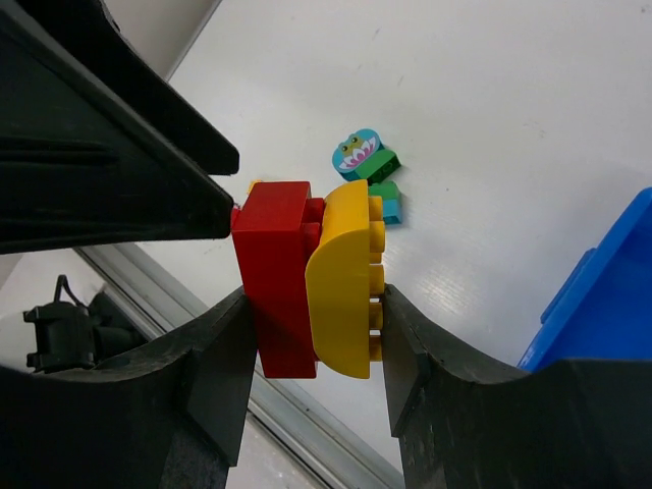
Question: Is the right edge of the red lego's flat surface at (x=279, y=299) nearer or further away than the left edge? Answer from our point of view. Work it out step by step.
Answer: Normal (right, down, forward): (-0.16, 0.55, -0.82)
Result: Nearer

